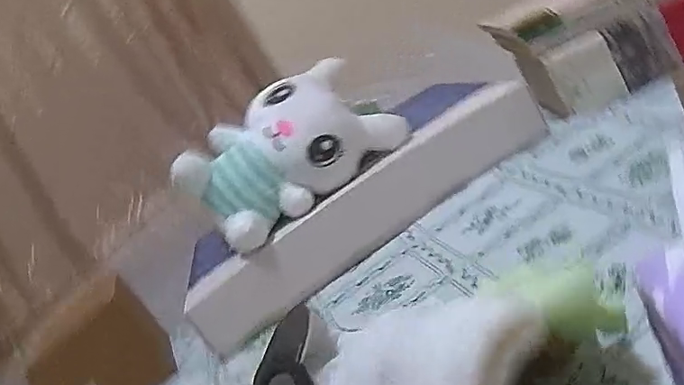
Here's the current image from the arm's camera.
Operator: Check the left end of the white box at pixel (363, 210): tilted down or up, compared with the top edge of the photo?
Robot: down
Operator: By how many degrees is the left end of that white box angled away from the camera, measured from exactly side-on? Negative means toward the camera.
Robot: -5
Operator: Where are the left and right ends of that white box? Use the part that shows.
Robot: (202, 337) and (534, 98)
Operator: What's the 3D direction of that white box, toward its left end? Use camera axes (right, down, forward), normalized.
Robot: (-0.81, 0.58, -0.07)
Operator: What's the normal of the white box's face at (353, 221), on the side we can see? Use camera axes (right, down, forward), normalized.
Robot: (0.09, 0.03, -1.00)
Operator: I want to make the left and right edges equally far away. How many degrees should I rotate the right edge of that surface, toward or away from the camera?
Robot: turn it 6° toward the camera
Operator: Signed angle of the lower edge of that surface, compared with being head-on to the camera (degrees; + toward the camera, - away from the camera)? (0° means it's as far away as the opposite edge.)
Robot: -4
